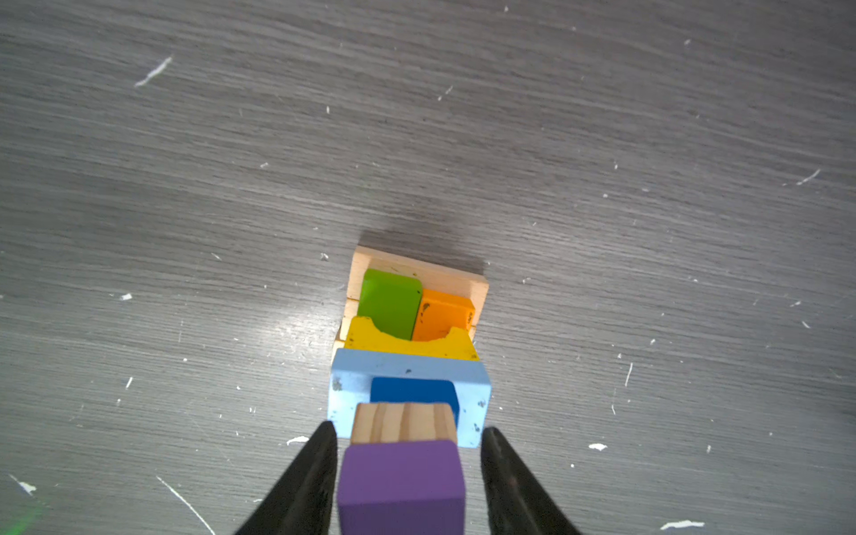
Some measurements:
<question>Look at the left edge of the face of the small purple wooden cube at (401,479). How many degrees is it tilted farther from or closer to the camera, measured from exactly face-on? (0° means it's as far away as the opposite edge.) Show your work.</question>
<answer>Normal (right, down, forward): [0.06, -0.94, -0.33]
Result: closer to the camera by 2 degrees</answer>
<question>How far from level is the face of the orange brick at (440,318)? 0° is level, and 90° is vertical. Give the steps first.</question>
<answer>Normal (right, down, forward): [0.10, 0.17, -0.98]
Up: [0.07, 0.30, -0.95]
Result: 8 degrees</answer>
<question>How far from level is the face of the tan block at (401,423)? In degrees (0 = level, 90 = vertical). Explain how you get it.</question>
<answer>Normal (right, down, forward): [0.07, -0.97, -0.23]
Up: [0.07, 0.30, -0.95]
Result: 86 degrees</answer>
